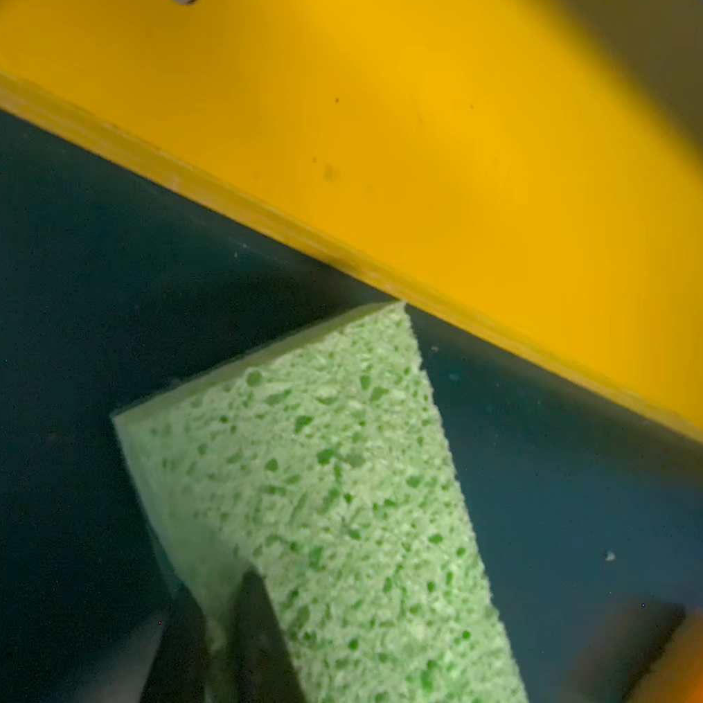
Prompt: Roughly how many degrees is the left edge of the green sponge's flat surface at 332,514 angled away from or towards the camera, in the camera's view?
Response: Towards by 35 degrees

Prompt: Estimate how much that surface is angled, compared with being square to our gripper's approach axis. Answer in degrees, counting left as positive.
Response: -24

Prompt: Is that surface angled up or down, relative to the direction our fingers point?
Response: Up

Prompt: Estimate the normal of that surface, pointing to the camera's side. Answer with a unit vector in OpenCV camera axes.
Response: x=0.60, y=-0.08, z=-0.79

